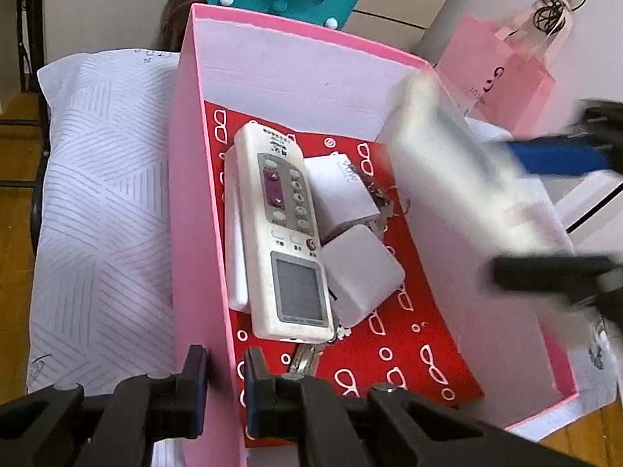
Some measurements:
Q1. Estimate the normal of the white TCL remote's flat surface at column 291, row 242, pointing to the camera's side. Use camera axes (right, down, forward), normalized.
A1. x=0.69, y=-0.40, z=-0.60

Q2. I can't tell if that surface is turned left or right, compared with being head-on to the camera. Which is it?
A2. Right

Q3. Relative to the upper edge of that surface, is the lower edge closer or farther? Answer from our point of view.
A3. Closer

